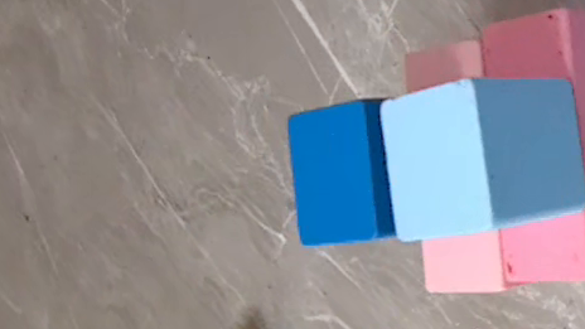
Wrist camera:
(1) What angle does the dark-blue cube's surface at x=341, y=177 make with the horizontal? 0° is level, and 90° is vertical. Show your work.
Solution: Normal (right, down, forward): (-0.85, 0.08, -0.52)
Up: (-0.84, 0.08, -0.53)
Result: 0°.
